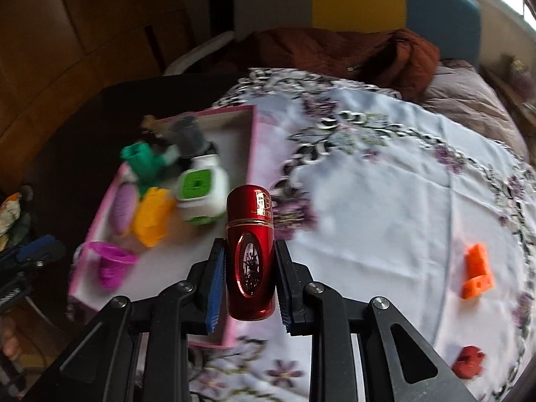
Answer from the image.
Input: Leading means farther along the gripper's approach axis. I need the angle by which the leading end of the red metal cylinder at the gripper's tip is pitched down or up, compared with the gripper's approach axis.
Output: up by 54°
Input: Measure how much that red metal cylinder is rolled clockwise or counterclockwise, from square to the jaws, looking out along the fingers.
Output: 0°
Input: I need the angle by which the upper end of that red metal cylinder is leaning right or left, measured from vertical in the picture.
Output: 0°
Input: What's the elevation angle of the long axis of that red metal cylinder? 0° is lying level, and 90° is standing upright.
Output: 17°
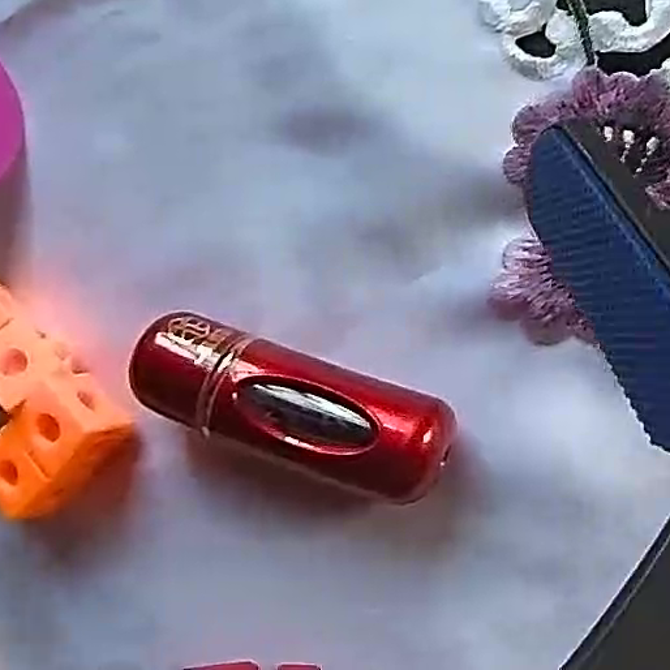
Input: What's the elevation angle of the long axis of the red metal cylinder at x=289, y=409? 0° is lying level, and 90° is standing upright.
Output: 1°
